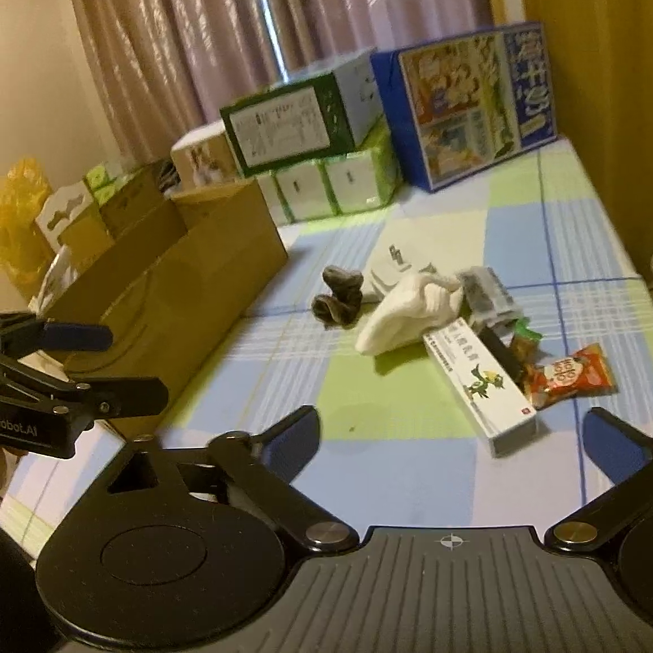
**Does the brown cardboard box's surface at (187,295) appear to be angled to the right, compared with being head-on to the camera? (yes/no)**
yes

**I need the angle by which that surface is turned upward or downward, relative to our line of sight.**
4 deg down

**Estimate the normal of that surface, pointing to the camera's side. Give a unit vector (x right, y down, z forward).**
x=0.81, y=0.10, z=-0.57

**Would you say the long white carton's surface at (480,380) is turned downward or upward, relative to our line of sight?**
up

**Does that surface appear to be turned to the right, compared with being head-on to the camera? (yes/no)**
no

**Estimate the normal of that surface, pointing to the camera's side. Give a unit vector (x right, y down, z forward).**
x=-0.37, y=-0.72, z=-0.58

